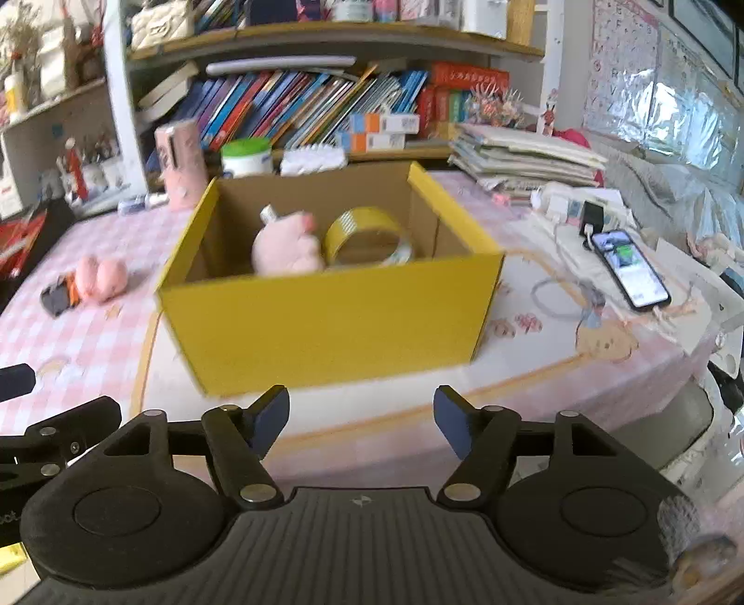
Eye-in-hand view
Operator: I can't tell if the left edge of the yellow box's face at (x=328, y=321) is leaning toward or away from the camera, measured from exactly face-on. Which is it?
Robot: toward
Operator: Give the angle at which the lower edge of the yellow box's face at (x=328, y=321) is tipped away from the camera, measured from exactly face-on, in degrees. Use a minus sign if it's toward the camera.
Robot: 43
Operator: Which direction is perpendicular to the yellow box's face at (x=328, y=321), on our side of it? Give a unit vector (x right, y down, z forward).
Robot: x=0.21, y=0.64, z=-0.74
